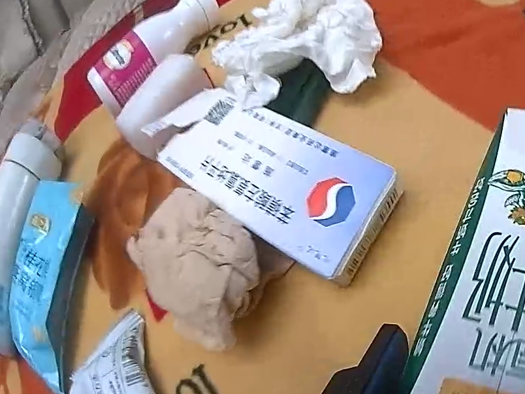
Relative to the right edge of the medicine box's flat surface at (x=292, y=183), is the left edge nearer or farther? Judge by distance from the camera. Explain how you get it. Normal (right, down, forward): [-0.41, -0.42, -0.81]
Result: Farther.
